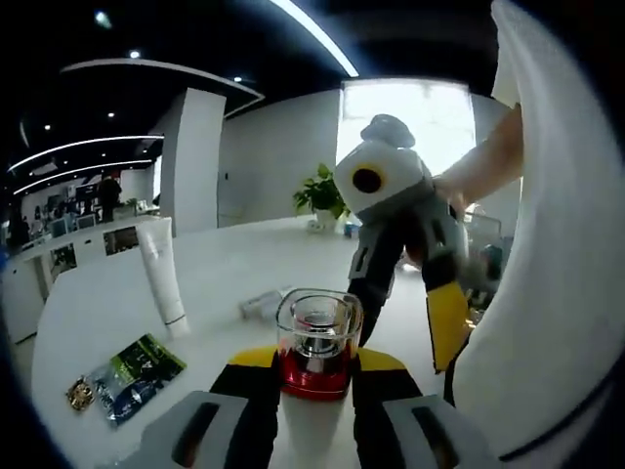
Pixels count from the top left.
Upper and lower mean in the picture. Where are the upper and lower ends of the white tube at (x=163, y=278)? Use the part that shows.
(x=154, y=219) and (x=180, y=335)
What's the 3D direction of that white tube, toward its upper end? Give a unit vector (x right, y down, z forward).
(0.01, -0.98, -0.18)
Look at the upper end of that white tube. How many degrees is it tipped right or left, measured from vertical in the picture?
left by 12 degrees
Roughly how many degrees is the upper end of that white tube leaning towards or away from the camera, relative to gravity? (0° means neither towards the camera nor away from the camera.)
away by 2 degrees
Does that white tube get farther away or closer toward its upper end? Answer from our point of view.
closer
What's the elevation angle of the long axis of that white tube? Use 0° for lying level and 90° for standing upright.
88 degrees
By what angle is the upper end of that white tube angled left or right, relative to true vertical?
0 degrees
